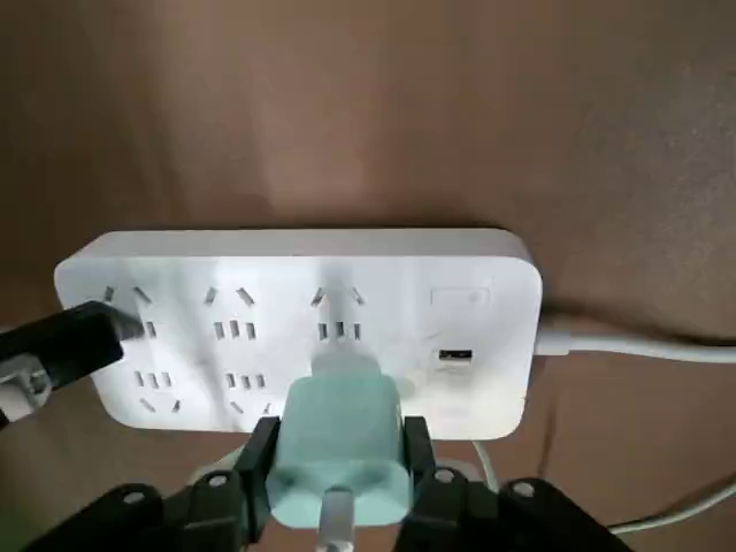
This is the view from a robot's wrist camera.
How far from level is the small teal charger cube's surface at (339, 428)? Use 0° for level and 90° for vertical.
87 degrees
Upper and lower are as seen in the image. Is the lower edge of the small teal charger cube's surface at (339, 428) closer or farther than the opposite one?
closer
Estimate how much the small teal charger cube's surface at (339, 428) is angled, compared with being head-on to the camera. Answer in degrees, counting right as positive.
-4
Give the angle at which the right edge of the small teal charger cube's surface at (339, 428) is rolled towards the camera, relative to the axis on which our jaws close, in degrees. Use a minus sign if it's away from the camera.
0
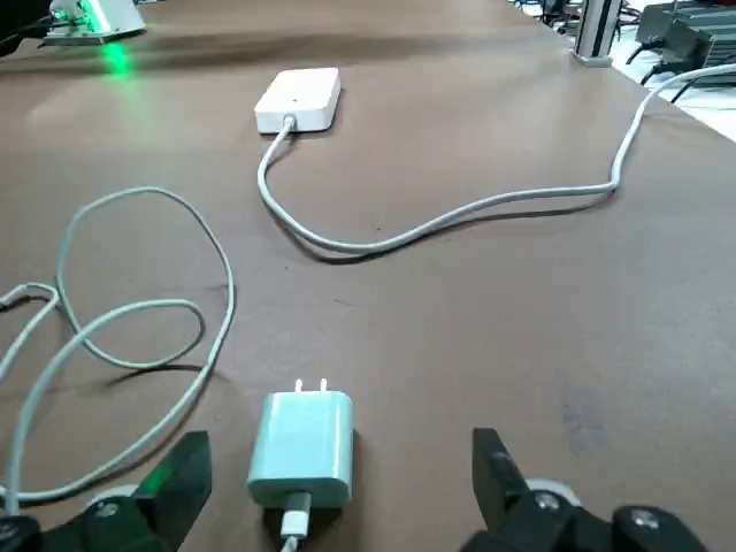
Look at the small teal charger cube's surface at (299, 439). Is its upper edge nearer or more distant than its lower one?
more distant
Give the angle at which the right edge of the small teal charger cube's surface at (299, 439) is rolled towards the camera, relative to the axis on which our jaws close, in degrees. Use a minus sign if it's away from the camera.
3
